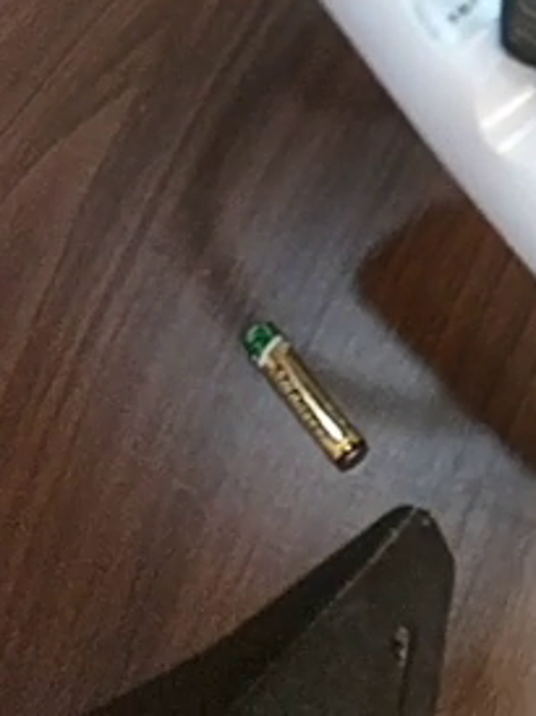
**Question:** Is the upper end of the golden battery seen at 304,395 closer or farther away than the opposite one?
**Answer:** farther away

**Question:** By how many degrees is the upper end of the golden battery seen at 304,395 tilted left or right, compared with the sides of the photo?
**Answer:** left by 38°

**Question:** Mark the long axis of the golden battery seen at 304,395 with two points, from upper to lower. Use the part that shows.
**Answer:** 251,326 and 359,462

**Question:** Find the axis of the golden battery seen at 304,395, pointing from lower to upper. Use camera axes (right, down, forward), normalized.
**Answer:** (-0.59, -0.76, 0.27)

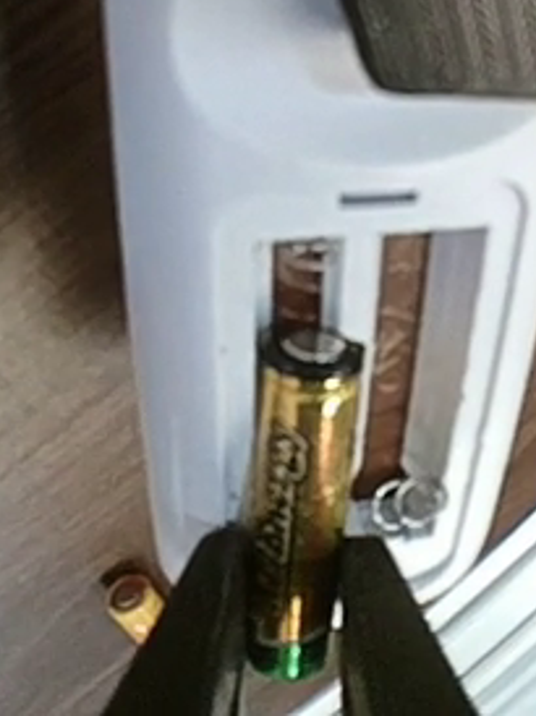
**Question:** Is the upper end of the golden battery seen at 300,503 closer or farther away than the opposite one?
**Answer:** closer

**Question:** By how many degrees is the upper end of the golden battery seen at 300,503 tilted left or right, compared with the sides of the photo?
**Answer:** right by 5°

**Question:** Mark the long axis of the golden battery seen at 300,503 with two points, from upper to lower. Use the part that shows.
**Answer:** 314,327 and 286,678

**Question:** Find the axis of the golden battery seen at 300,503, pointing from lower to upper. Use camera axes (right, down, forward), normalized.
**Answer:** (0.04, -0.88, -0.48)

